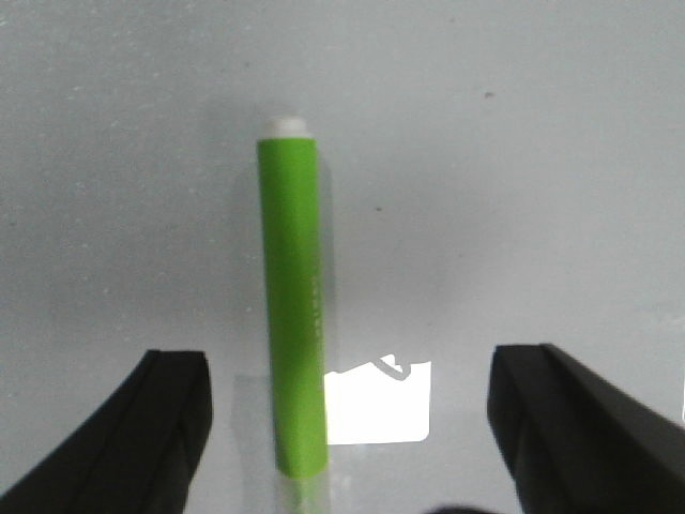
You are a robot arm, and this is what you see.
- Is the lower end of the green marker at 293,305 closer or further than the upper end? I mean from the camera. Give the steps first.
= Ends: lower 304,512; upper 282,117
Axis, upper to lower (right, down, forward): (0.04, 0.99, 0.17)
Result: further
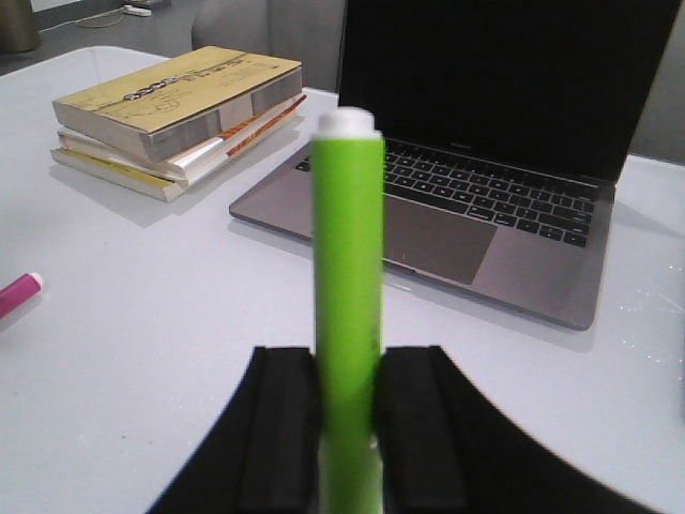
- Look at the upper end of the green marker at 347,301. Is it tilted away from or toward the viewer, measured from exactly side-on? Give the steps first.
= Ends: upper 345,107; lower 350,513
Axis, lower to upper (right, down, forward): (-0.01, -0.96, -0.28)
Result: toward
